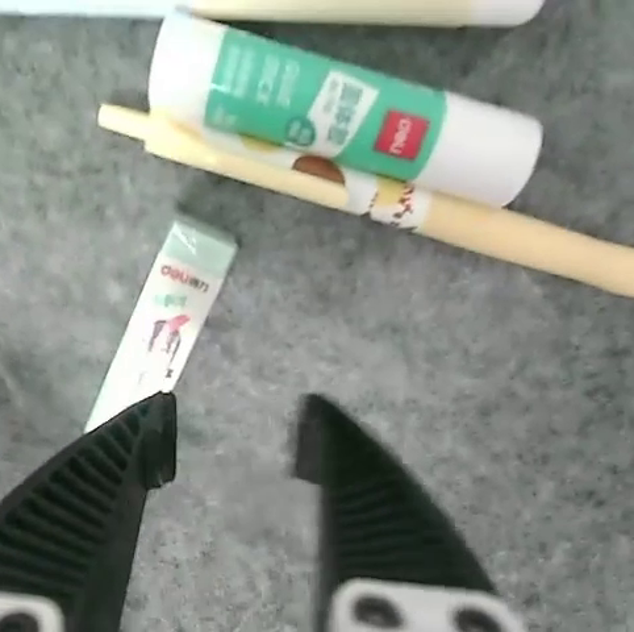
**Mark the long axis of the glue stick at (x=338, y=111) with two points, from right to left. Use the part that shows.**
(x=532, y=171) and (x=153, y=54)

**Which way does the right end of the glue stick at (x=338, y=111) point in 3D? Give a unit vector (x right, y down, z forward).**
(0.94, 0.29, 0.16)

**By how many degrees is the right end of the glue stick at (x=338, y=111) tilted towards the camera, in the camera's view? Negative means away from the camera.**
-6

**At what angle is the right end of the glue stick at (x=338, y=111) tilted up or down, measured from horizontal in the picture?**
down by 17°

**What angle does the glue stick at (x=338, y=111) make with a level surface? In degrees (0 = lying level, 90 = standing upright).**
1°

